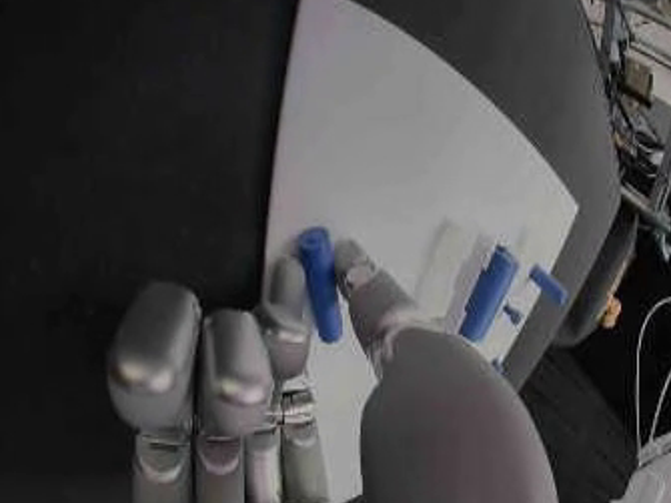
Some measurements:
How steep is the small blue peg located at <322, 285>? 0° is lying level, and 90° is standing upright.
1°.
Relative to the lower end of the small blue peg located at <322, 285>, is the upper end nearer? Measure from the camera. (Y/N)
Y
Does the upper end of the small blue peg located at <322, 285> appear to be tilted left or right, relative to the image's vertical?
Left.
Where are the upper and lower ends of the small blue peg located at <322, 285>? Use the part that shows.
<312, 228> and <332, 341>
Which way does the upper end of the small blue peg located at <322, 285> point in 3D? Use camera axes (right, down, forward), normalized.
x=-0.14, y=-0.85, z=-0.51
